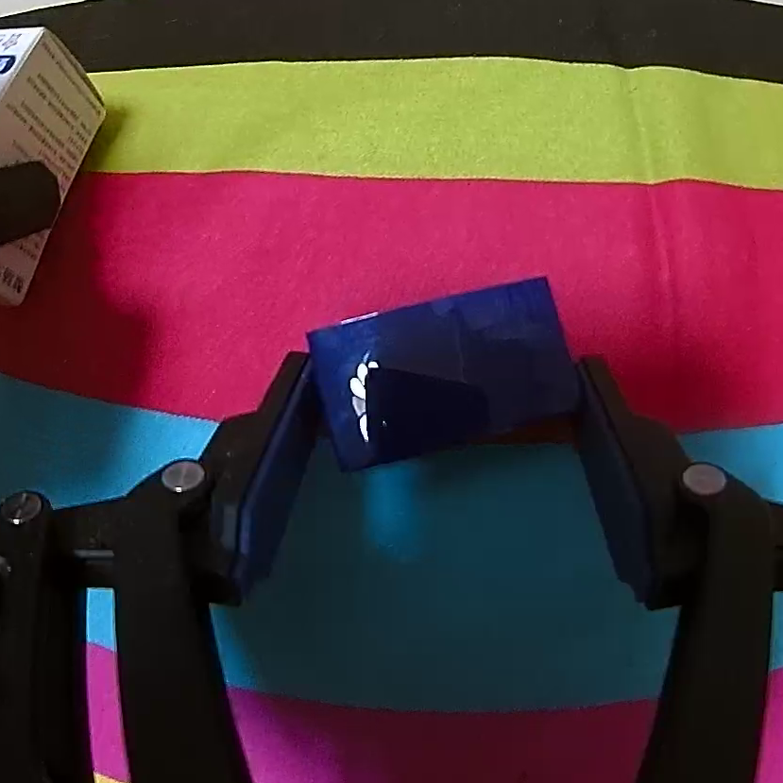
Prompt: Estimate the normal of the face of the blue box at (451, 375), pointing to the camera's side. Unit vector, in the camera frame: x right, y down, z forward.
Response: [-0.03, -0.01, -1.00]

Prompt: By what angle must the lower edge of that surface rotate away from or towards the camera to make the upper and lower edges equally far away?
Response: turn it away from the camera by 2 deg

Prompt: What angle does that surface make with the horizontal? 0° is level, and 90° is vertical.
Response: 11 deg

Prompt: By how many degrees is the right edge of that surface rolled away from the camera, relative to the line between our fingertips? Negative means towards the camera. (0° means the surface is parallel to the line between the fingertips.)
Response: 3

